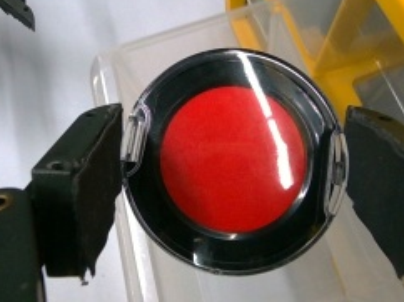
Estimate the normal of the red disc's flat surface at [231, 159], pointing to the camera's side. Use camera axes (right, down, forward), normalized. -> x=-0.04, y=0.06, z=-1.00
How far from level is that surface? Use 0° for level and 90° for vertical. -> 19 deg
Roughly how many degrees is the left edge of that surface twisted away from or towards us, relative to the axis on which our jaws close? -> away from us by 4 deg
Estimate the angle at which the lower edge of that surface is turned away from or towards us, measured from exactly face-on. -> away from us by 5 deg
